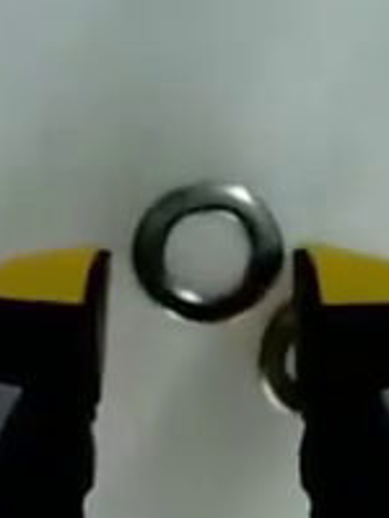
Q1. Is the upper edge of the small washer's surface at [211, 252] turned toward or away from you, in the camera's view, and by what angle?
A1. toward by 7°

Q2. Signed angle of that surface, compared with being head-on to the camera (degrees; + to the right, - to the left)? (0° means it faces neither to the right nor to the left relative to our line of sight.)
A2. 3

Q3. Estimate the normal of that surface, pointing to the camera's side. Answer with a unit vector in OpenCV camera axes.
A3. [0.01, 0.14, -0.99]

